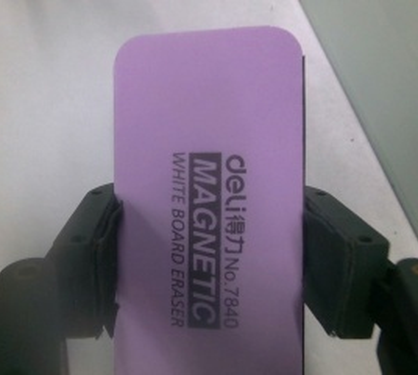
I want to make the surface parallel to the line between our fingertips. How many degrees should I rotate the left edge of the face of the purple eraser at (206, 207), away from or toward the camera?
turn it 9 degrees toward the camera

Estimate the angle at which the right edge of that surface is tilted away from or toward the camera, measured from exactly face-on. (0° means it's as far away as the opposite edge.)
4 degrees toward the camera

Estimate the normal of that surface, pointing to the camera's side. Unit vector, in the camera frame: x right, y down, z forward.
(-0.06, -0.01, -1.00)

